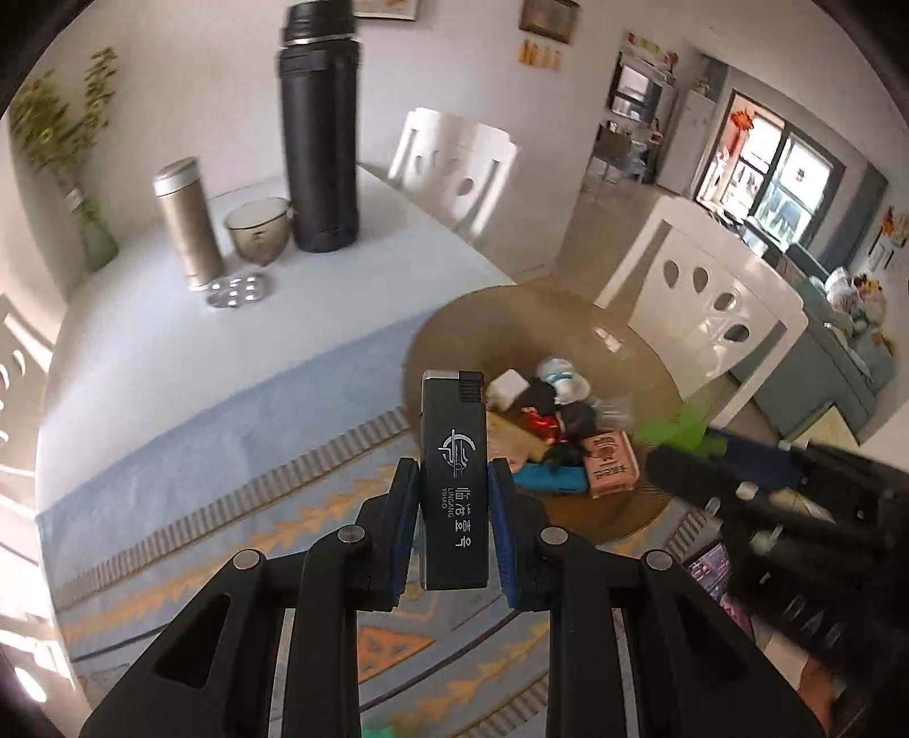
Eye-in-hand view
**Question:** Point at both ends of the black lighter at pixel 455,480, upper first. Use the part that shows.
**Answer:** 453,370 and 456,590

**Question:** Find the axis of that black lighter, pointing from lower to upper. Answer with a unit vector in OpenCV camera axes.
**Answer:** (-0.02, -0.92, 0.38)

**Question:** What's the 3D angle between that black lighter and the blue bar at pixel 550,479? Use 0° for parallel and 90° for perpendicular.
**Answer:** 83°

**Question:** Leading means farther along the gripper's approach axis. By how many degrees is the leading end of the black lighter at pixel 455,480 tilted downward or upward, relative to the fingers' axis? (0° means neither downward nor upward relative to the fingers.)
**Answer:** 54° up

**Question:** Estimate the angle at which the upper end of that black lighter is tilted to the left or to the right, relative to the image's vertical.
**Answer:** 1° left

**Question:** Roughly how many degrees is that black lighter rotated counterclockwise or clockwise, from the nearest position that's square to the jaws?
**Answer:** 1° CCW

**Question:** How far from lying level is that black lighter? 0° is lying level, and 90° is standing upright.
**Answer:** 16°

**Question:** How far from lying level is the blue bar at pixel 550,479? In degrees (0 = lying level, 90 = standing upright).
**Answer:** 1°

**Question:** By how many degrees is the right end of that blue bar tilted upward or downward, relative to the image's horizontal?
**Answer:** 4° down

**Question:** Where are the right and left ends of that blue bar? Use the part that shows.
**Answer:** 589,481 and 512,476

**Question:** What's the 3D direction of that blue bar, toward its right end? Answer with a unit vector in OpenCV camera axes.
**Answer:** (0.99, 0.14, 0.06)

